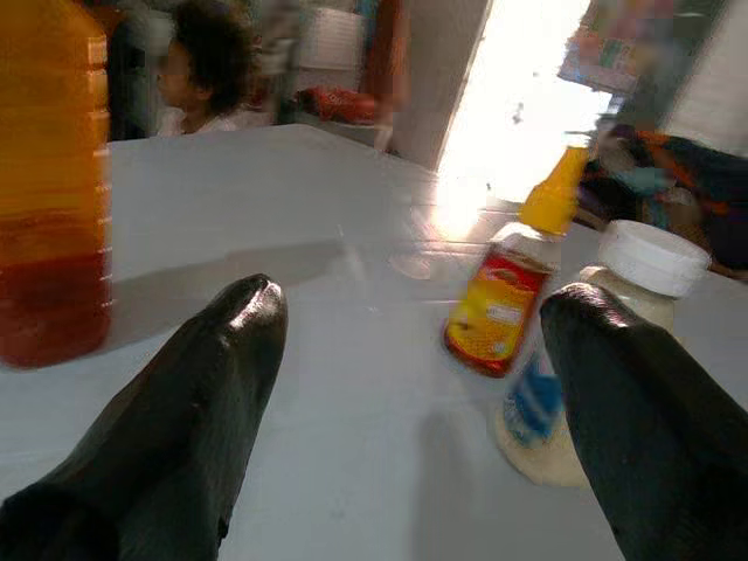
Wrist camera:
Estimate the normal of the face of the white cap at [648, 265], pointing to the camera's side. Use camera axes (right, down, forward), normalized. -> (-0.86, -0.01, -0.51)
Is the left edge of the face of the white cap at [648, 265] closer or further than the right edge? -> further
